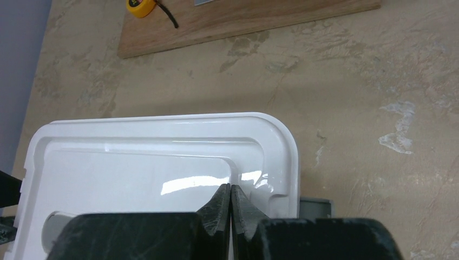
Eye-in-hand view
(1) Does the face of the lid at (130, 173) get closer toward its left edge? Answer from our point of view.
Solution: no
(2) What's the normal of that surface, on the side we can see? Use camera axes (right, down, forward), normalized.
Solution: [-0.41, -0.20, -0.89]
